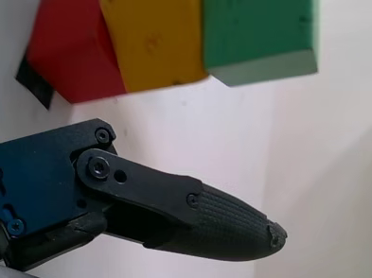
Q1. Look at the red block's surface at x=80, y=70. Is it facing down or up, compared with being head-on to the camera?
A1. down

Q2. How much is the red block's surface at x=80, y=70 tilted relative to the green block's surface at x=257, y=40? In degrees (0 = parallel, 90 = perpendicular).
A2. 43 deg

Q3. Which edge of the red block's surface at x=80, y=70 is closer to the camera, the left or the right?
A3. right

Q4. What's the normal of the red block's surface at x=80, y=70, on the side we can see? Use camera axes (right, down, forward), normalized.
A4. [-0.12, 0.86, -0.49]

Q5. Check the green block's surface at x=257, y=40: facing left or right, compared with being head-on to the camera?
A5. left

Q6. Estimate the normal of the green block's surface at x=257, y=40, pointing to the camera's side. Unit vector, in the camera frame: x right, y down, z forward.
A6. [-0.33, 0.30, -0.90]

